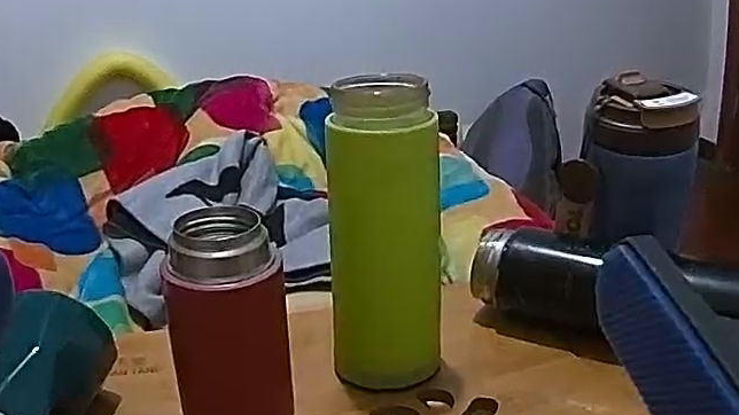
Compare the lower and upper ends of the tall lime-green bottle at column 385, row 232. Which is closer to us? the upper end
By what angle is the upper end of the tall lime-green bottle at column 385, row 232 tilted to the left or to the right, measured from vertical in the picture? 1° to the left
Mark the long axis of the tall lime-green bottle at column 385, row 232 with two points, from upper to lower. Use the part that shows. column 382, row 75 and column 385, row 389
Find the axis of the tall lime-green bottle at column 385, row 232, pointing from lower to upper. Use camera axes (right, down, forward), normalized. x=-0.02, y=-0.94, z=-0.35
